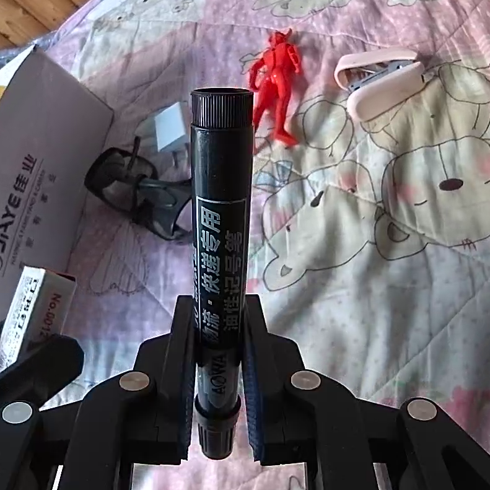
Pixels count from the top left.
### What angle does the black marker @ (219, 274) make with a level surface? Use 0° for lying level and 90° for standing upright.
42°

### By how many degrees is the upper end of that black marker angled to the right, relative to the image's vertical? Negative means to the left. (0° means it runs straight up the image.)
0

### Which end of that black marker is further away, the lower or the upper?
the lower end

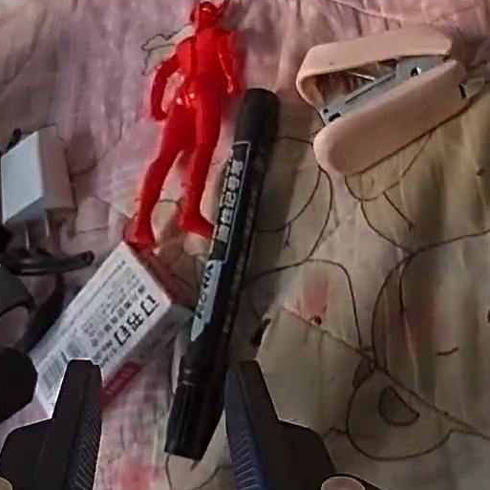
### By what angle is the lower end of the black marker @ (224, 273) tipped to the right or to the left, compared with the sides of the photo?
12° to the left

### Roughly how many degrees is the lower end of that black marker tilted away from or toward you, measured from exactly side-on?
13° toward me

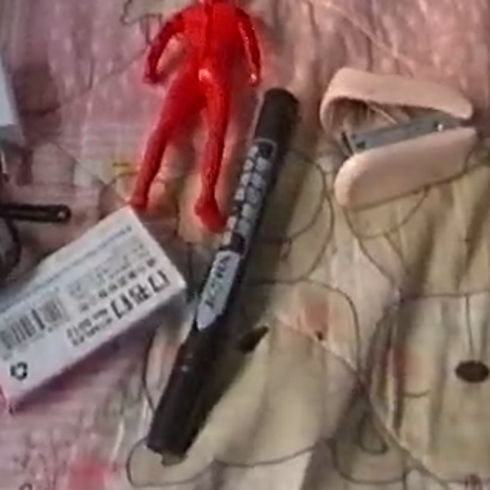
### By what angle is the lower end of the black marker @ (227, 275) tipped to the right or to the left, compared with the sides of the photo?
18° to the left

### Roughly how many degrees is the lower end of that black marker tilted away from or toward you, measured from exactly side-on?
26° toward me

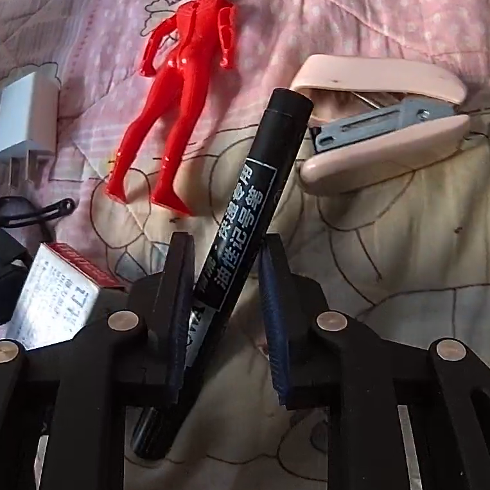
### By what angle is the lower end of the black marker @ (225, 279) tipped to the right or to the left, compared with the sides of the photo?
20° to the left

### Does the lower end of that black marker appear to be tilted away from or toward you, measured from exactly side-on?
away from me

